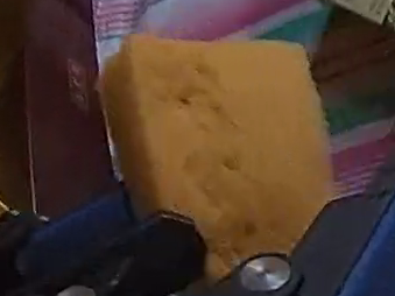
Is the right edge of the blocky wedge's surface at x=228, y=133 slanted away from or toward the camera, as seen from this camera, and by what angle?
15 degrees away from the camera

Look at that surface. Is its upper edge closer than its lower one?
no

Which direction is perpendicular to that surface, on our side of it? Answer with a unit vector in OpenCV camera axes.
(0.20, -0.20, -0.96)

